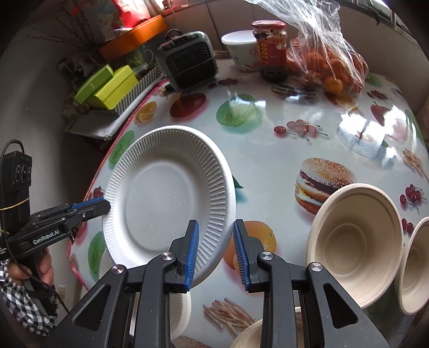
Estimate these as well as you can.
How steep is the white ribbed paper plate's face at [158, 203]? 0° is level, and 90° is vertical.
9°
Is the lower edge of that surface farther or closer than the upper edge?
closer
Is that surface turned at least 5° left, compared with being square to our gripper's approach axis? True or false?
true
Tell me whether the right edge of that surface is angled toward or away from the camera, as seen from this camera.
toward the camera
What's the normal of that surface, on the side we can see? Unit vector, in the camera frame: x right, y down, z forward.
[-0.35, -0.32, -0.88]
